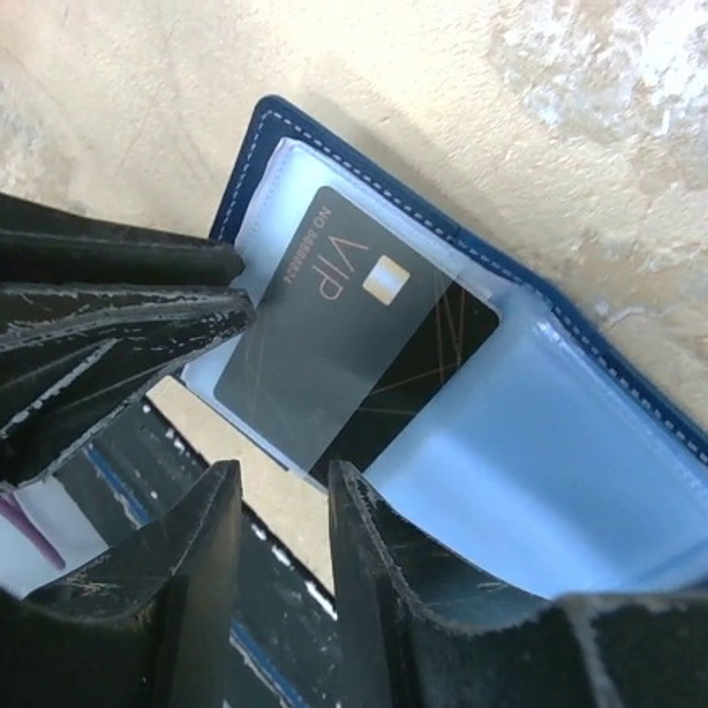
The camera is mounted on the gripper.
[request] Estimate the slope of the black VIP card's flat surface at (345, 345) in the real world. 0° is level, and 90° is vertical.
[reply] 14°
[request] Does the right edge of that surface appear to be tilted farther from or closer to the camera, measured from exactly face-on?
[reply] closer
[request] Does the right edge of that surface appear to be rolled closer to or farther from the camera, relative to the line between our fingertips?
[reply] closer
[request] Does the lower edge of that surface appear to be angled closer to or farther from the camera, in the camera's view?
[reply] farther
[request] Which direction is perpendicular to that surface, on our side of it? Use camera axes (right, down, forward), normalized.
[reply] [-0.46, 0.42, -0.78]
